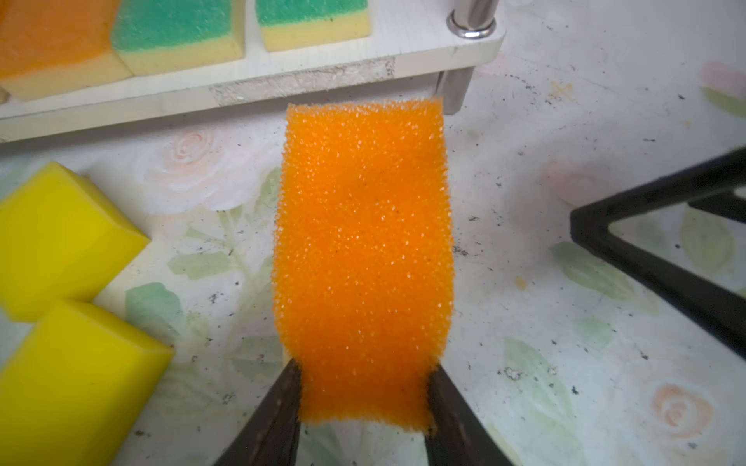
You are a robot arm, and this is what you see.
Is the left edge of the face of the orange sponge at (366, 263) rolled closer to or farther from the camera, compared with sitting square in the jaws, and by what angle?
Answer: 2° farther
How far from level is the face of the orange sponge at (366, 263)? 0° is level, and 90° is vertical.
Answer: 9°
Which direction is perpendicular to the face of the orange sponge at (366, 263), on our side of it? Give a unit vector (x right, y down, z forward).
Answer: x=0.01, y=-0.23, z=-0.97
